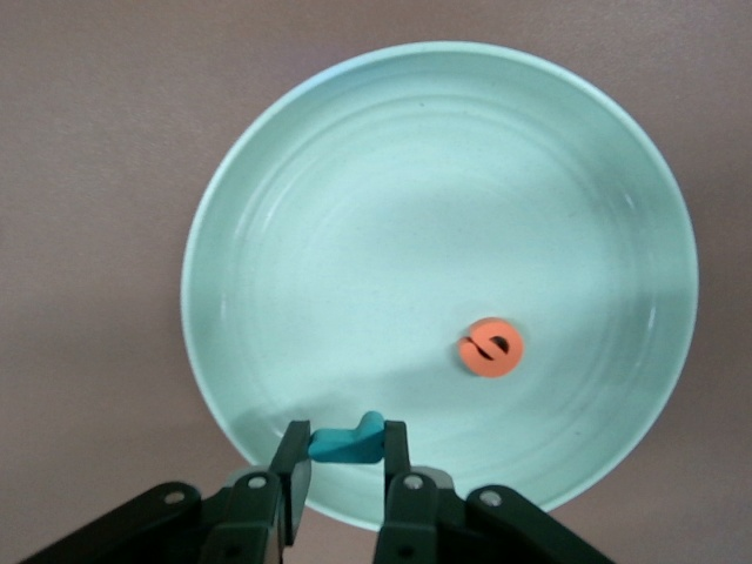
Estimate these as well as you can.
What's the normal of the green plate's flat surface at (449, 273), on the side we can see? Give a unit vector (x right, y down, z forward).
[-0.02, 0.24, -0.97]
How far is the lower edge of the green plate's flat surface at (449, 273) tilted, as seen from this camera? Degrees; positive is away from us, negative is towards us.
13
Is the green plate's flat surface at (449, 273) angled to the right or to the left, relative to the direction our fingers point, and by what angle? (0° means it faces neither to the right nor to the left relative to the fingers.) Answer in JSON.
{"direction": "left", "degrees": 1}
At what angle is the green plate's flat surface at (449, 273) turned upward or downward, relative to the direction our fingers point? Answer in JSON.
{"direction": "down", "degrees": 7}
